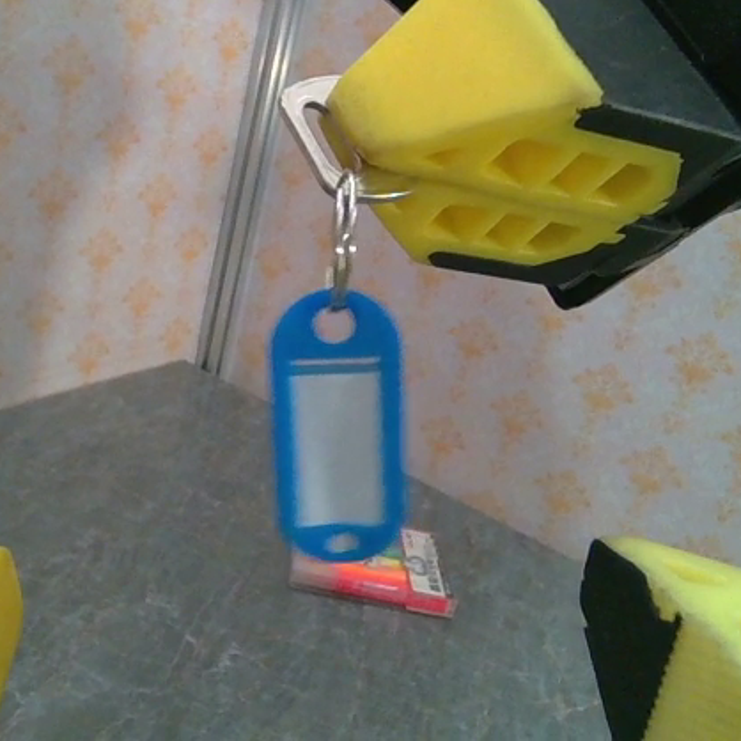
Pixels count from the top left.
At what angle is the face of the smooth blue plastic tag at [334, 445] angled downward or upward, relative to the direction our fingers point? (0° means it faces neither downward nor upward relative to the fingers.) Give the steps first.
Normal (right, down, forward): (0.09, 0.13, -0.99)
Fingers: (-0.08, -0.50, 0.86)
Result: 23 deg up

